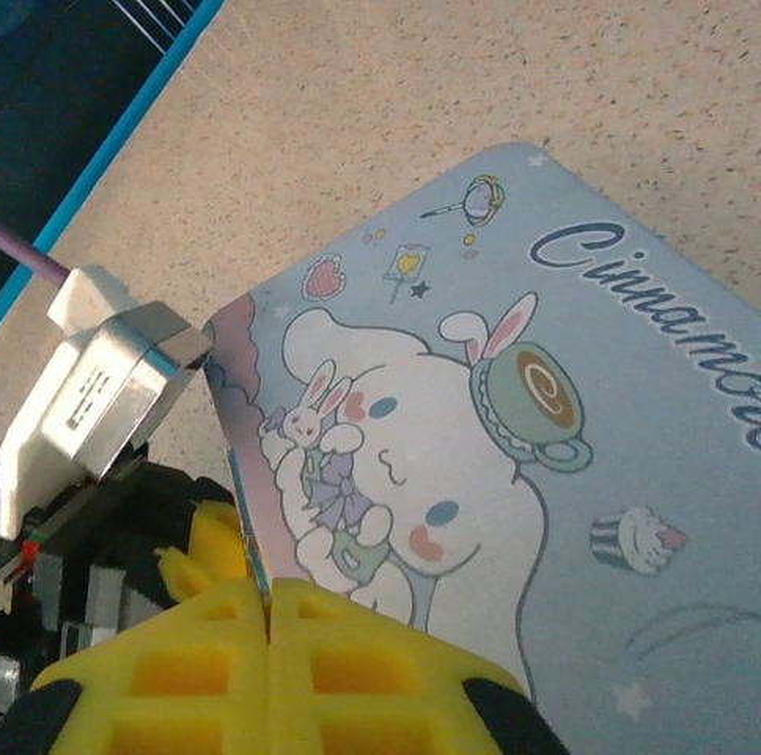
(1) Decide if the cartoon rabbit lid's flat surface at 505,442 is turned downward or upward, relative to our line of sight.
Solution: Upward.
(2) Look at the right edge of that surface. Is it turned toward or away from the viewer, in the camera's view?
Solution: Toward the viewer.
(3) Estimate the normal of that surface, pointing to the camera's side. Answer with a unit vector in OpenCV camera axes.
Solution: [-0.39, -0.50, -0.78]
